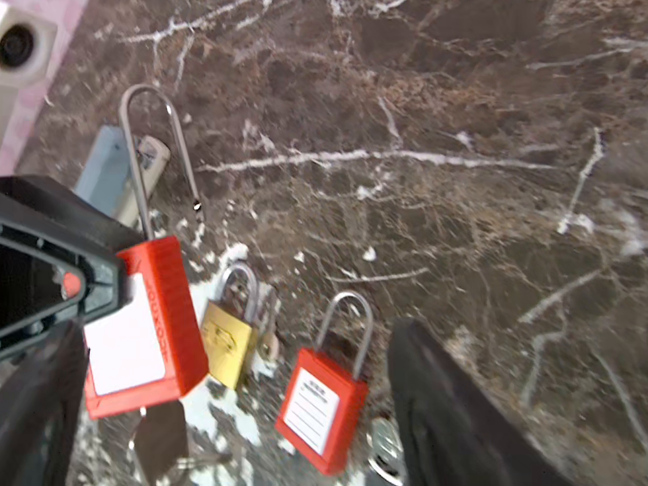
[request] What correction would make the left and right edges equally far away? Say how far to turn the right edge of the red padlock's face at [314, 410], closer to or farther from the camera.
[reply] turn it farther from the camera by 31°
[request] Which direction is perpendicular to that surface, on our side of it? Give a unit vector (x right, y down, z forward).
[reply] (-0.49, -0.17, -0.86)
